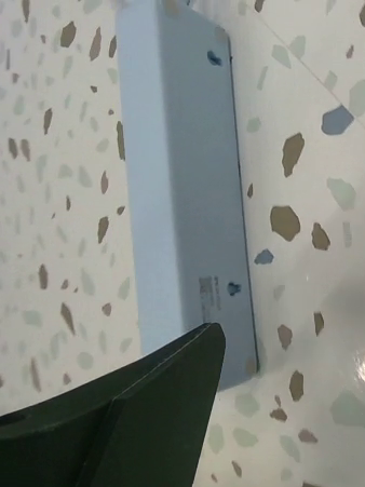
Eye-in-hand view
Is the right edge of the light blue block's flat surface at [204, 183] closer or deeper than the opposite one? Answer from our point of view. Deeper
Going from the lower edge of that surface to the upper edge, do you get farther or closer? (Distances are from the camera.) Farther
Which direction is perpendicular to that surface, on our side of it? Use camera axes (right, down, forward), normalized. (0.62, -0.13, -0.78)
